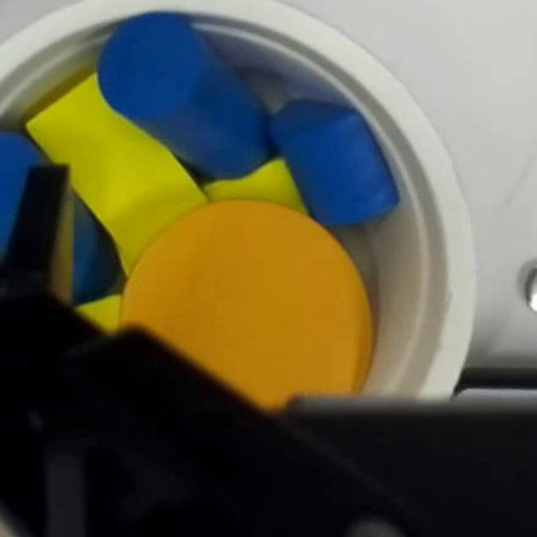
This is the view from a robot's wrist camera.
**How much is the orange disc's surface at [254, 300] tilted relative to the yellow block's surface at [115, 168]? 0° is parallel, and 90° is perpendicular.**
14°.

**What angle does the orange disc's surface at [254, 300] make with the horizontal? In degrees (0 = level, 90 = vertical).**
17°.

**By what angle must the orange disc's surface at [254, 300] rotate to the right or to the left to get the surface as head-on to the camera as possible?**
Turn it left by 4°.

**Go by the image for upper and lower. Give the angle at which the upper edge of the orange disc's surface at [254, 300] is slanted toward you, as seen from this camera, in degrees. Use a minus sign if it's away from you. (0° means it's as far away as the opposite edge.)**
2

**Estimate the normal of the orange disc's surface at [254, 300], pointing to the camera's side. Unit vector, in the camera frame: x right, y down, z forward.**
x=0.08, y=0.00, z=-1.00

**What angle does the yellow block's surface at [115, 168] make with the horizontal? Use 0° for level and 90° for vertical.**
4°.

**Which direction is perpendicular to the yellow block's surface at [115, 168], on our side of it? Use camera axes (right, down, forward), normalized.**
x=0.08, y=0.24, z=-0.97

